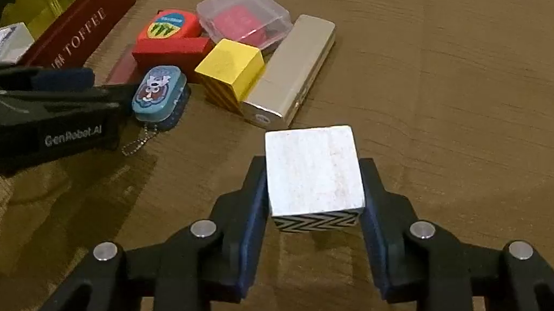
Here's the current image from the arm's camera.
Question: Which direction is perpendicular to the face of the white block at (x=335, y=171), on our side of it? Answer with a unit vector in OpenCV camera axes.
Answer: [-0.15, -0.36, -0.92]

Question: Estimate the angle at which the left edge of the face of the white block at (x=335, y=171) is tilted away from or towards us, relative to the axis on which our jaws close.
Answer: 3° away

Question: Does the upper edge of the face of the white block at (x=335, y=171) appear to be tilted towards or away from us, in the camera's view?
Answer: Away

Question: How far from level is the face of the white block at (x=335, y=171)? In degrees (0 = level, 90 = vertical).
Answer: 9°

